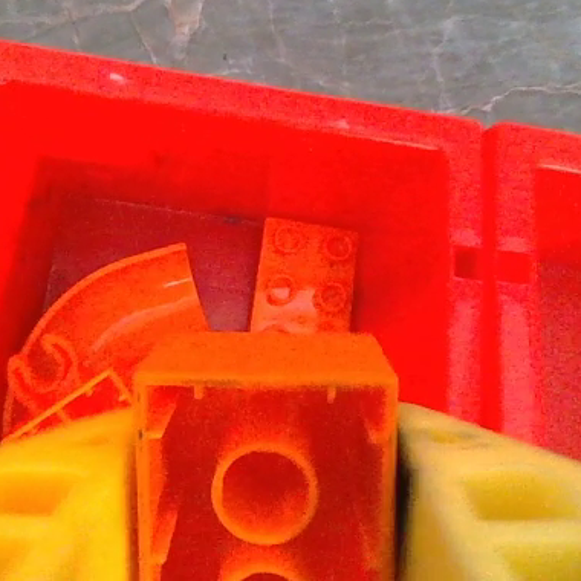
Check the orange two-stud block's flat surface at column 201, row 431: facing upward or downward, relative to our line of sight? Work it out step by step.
Normal (right, down, forward): [0.06, 0.14, -0.99]
Result: down
